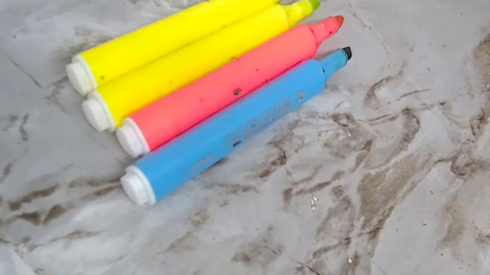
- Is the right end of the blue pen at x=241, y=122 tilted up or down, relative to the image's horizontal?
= up
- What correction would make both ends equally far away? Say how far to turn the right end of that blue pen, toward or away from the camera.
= turn it 30 degrees toward the camera
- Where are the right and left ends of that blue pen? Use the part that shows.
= x=351, y=51 and x=128, y=195
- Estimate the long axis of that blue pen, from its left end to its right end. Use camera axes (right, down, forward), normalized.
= [0.75, -0.48, 0.46]
